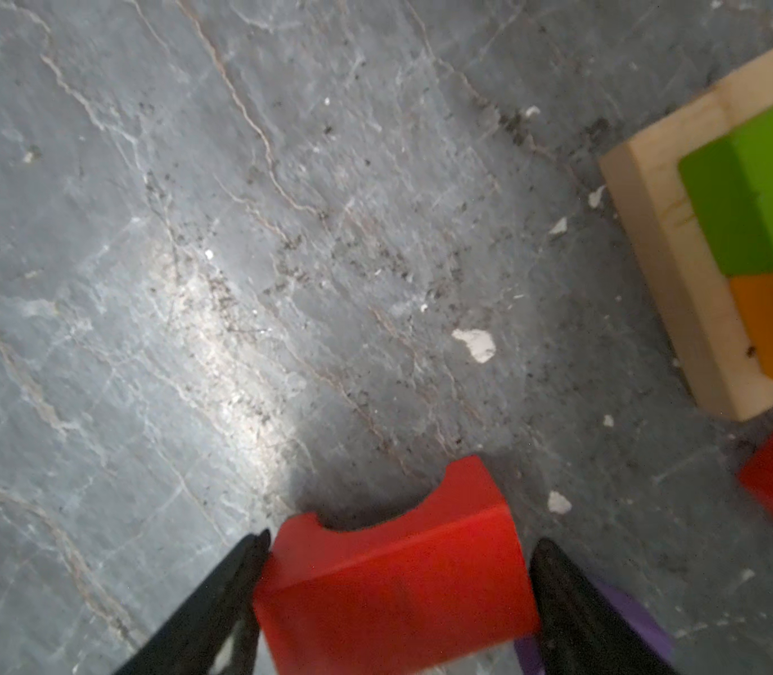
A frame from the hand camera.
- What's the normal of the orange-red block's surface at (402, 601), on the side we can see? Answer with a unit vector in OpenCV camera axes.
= (0.00, 0.05, -1.00)
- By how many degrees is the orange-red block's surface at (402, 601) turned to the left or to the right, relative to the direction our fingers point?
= Right by 2 deg
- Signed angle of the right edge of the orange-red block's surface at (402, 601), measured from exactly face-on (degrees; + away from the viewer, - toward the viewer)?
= 3
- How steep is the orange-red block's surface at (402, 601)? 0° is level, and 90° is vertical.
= 2 deg
